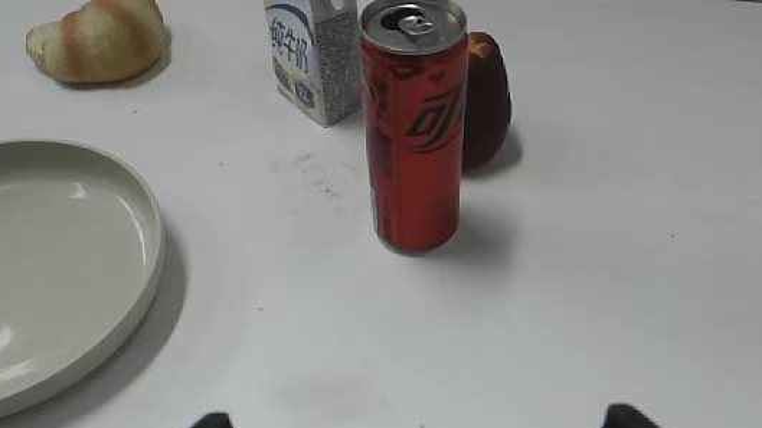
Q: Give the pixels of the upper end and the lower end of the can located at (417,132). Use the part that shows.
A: (419,0) and (416,251)
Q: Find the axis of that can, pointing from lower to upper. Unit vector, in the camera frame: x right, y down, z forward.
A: (-0.03, -0.73, -0.69)
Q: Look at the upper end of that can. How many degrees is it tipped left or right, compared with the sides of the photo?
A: Right by 1°.
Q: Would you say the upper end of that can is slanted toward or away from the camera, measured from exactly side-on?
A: Toward.
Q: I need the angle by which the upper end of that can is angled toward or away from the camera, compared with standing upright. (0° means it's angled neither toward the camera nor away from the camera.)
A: Away by 1°.
